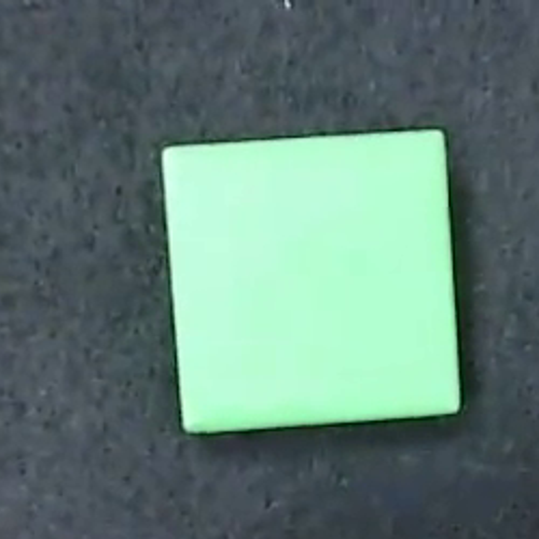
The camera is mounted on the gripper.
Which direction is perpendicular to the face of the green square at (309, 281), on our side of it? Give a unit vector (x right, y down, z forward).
[0.02, -0.19, -0.98]
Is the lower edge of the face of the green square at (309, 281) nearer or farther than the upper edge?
nearer
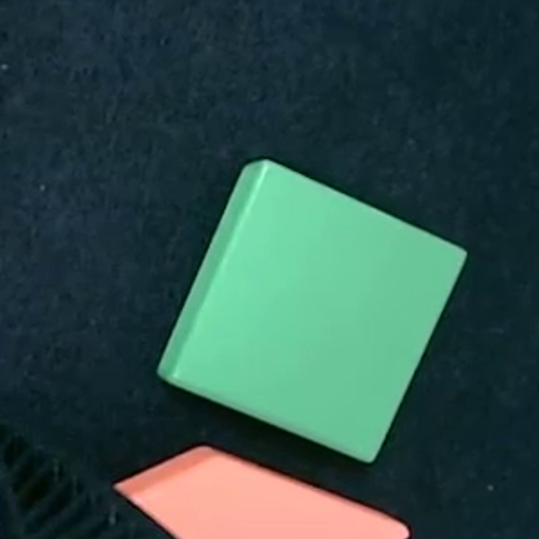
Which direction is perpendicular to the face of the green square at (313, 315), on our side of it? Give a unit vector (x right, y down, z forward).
[0.39, 0.04, -0.92]
